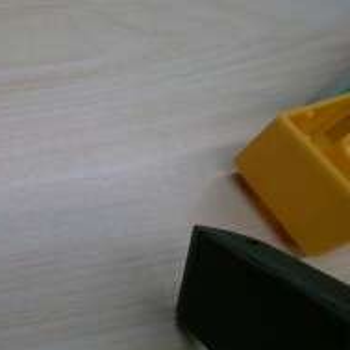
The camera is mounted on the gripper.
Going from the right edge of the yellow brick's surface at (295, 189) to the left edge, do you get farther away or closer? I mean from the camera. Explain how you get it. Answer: Normal (right, down, forward): [-0.73, 0.21, -0.65]
Result: Farther away
